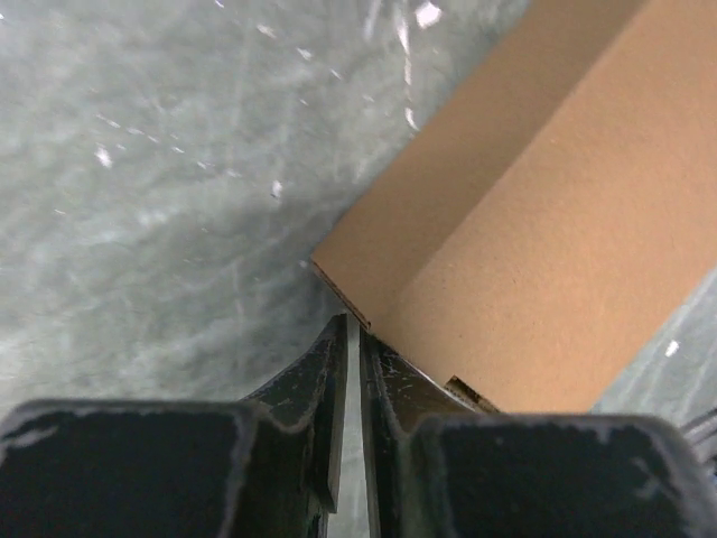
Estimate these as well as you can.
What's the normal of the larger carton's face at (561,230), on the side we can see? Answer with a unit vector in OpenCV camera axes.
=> [0.32, 0.16, -0.93]
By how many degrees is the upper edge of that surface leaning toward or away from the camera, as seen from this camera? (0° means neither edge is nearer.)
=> 8° toward
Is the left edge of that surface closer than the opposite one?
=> yep
